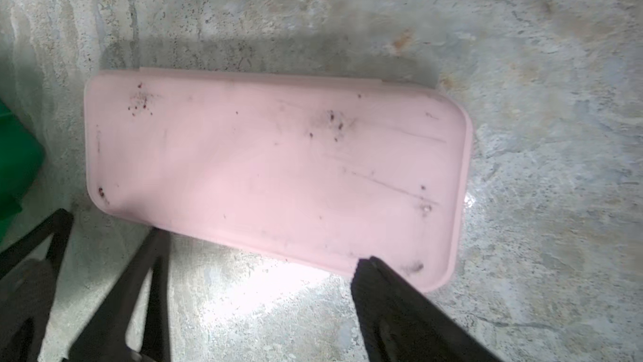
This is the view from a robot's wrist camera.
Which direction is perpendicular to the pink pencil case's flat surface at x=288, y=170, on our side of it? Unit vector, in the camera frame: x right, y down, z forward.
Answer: [-0.03, 0.36, -0.93]
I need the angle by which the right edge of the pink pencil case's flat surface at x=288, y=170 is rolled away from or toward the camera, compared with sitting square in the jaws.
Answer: toward the camera by 23°
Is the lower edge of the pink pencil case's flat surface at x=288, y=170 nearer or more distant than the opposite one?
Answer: more distant
